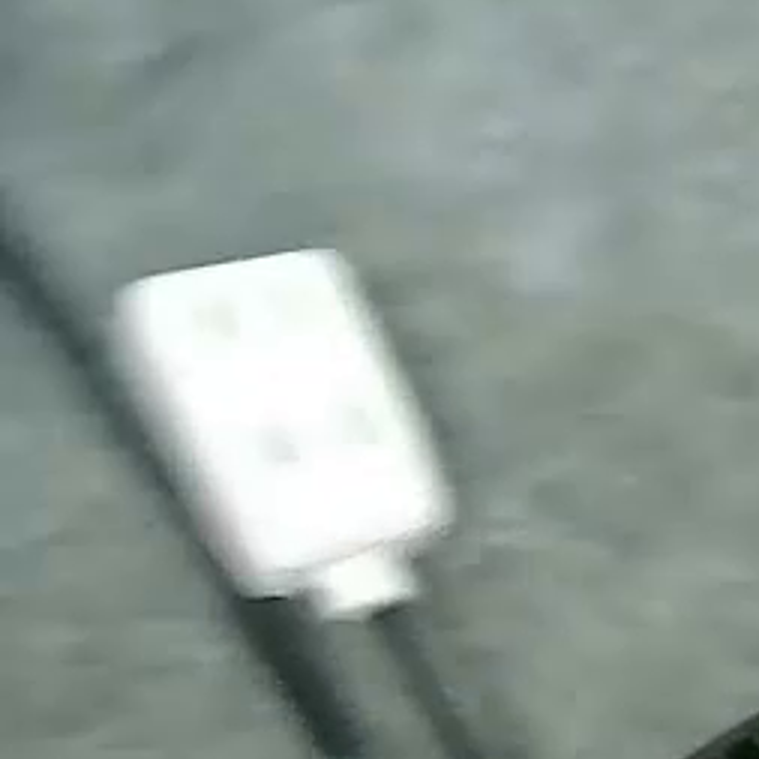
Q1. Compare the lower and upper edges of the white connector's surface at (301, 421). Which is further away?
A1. The upper edge

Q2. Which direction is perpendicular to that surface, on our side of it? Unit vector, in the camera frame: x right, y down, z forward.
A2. x=0.14, y=-0.32, z=-0.94

